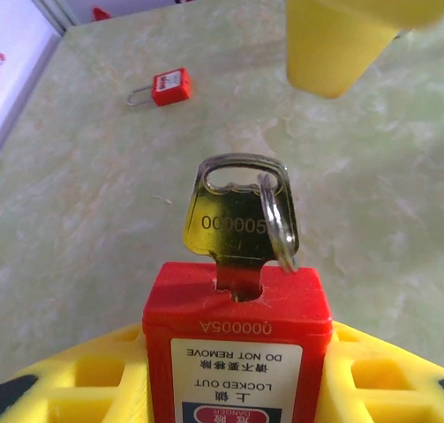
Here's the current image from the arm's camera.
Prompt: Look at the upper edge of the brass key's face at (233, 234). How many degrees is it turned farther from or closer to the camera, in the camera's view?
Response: Closer by 6 degrees

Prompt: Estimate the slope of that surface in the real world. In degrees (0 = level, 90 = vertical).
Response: 32 degrees

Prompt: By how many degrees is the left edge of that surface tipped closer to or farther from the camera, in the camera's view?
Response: Farther by 4 degrees

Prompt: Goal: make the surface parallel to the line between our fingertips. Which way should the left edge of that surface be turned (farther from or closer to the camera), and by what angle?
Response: Turn it closer to the camera by 4 degrees

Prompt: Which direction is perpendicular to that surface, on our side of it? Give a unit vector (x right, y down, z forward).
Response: (-0.10, 0.03, -0.99)

